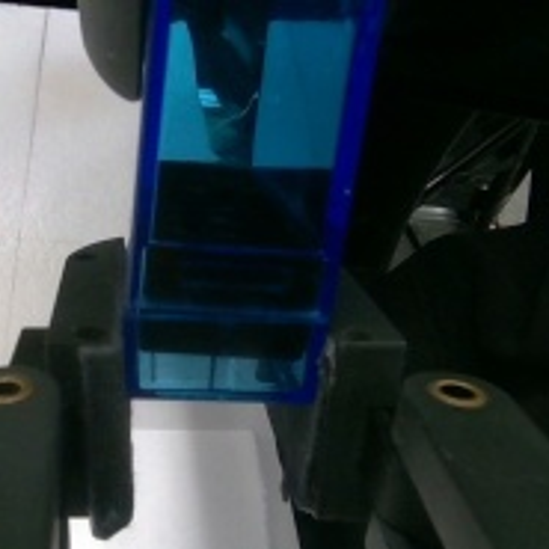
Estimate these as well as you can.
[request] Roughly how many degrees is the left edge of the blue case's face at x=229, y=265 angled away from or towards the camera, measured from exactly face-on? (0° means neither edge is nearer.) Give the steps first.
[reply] Normal (right, down, forward): (0.11, 0.18, -0.98)
Result: towards by 3°
